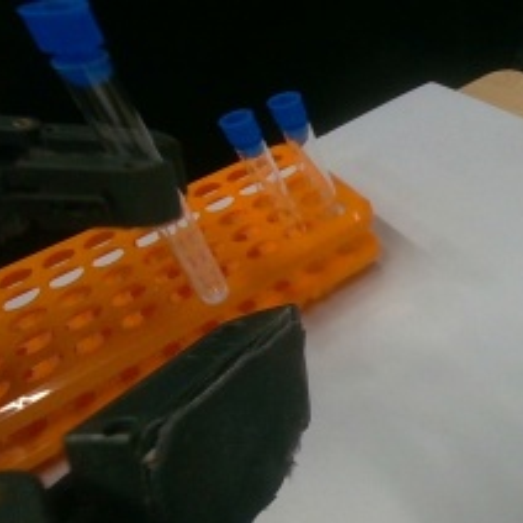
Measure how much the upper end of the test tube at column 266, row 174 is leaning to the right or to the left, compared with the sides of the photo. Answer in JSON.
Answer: {"direction": "left", "degrees": 30}
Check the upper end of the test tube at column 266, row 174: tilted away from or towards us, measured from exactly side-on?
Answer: Towards
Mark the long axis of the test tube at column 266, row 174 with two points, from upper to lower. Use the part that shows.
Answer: column 230, row 112 and column 299, row 231
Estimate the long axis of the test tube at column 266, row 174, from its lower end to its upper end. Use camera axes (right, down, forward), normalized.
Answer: [-0.41, -0.63, -0.66]
